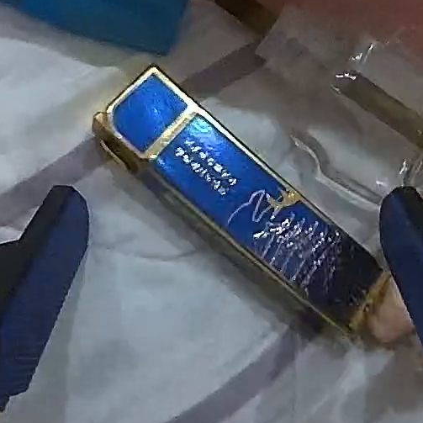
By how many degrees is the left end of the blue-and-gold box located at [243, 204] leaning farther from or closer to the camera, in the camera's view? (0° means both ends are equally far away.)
9 degrees closer
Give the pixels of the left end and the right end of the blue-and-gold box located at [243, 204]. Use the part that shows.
[118, 91] and [373, 311]
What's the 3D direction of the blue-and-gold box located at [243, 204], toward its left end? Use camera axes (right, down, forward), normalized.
(-0.75, -0.66, -0.11)
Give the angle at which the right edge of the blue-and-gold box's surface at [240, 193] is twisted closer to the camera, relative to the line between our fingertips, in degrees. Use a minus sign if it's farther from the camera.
-16
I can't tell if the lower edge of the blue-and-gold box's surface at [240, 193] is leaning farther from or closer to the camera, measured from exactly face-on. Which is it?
closer
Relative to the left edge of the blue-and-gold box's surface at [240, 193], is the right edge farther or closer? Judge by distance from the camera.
farther
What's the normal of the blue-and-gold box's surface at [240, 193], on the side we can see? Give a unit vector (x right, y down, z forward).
(0.25, -0.13, -0.96)
